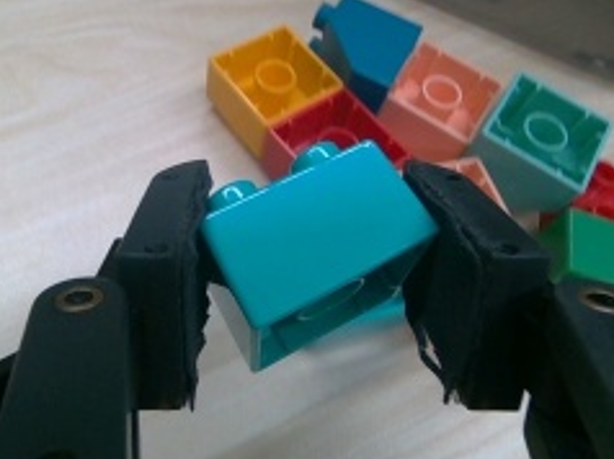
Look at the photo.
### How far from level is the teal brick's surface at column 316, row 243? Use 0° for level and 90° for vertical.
9°

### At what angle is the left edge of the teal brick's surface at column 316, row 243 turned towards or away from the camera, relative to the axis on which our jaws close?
1° away from the camera

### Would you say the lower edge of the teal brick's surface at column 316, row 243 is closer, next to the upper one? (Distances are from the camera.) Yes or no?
yes

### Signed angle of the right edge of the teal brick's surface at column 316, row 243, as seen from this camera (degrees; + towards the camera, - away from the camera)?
-5

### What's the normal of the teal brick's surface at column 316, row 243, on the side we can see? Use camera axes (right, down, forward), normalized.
[0.06, -0.36, -0.93]

